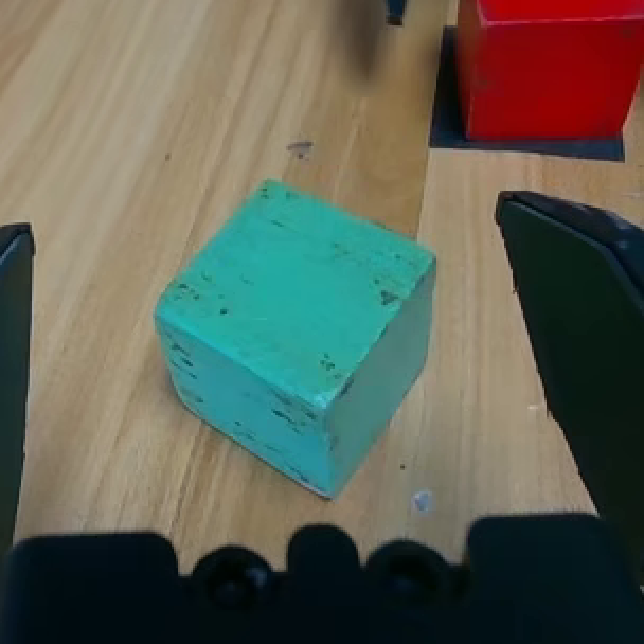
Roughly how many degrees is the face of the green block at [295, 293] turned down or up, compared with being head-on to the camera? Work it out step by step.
Normal (right, down, forward): x=-0.02, y=-0.58, z=-0.82
Result: 37° up
